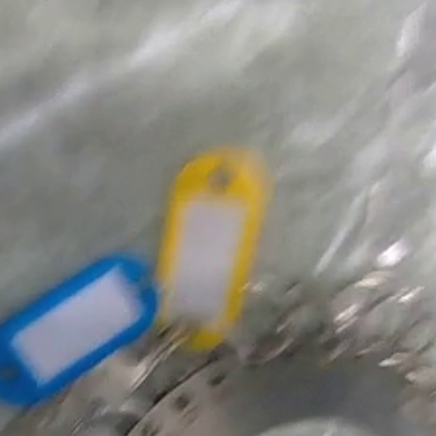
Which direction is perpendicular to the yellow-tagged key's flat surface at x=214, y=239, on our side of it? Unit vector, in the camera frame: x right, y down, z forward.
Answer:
(0.40, 0.13, -0.91)
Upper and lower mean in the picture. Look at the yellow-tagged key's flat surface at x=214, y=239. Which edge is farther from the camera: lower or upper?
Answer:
the lower edge
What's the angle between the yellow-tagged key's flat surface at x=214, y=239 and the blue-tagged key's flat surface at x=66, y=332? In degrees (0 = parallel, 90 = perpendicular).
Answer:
2°
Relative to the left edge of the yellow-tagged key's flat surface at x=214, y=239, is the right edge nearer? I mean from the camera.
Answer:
no
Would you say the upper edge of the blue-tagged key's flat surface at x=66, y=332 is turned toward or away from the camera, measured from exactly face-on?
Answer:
toward the camera
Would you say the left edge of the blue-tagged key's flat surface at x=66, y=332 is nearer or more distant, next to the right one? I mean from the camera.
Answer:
nearer
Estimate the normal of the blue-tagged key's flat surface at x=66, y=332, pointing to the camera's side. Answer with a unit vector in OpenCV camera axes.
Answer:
(0.43, 0.15, -0.89)
